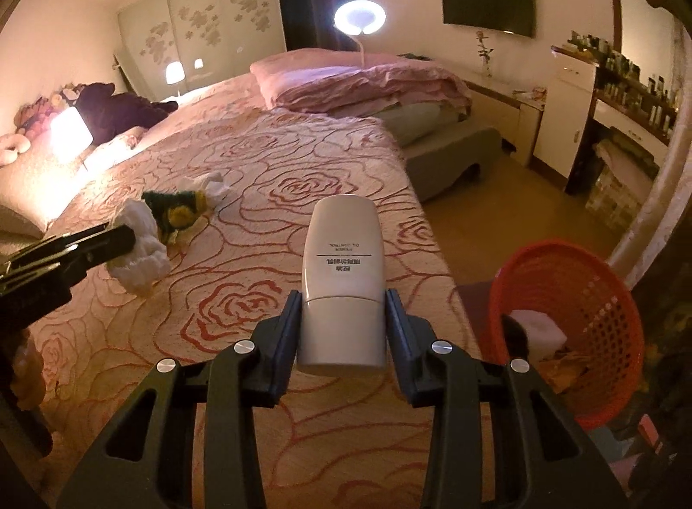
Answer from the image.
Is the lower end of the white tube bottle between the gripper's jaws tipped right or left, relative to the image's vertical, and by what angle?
1° right.
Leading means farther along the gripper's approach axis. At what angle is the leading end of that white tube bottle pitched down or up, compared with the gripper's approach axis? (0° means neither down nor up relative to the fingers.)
33° up.
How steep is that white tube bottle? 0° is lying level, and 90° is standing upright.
5°.
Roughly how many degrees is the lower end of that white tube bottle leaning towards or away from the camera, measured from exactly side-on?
35° towards.
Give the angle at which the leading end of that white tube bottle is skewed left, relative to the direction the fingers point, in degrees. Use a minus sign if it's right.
1
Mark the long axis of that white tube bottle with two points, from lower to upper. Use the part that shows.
(x=346, y=375) and (x=342, y=194)
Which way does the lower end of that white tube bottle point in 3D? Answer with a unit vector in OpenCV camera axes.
(0.02, 0.80, -0.61)
